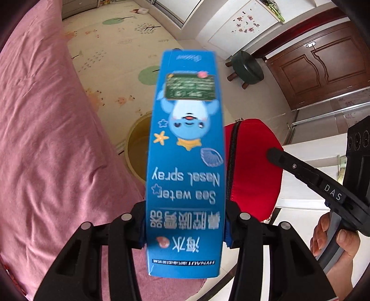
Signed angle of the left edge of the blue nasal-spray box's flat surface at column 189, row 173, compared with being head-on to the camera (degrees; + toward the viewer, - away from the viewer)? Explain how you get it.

Normal (right, down, forward): x=-0.01, y=-0.19, z=-0.98
Result: 1

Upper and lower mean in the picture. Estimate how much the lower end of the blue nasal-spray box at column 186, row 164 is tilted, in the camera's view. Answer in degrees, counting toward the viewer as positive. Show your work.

Ends: lower column 188, row 278; upper column 183, row 49
Axis, upper to lower (right, down, forward): x=0.02, y=0.98, z=-0.19
Result: 11

